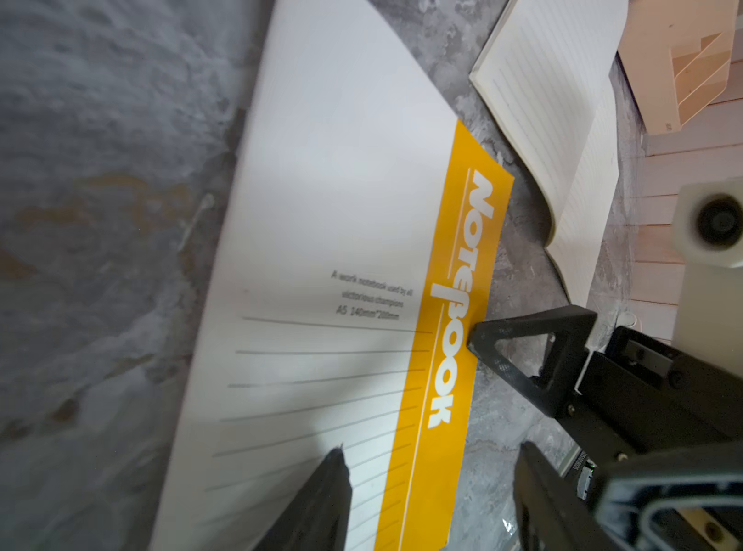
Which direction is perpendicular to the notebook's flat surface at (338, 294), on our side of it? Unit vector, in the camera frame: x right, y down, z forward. x=0.58, y=0.11, z=-0.80
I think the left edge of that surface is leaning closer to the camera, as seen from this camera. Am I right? yes
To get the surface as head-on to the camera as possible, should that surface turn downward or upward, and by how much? turn it up by 10°
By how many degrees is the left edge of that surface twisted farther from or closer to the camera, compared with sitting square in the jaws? closer by 47°
